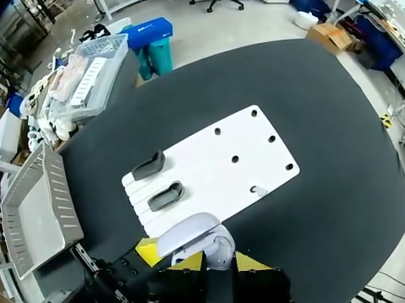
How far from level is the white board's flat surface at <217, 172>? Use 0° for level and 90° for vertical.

0°

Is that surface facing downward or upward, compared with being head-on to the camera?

upward

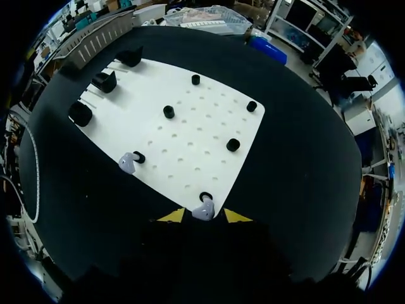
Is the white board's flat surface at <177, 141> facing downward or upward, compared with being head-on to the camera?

upward

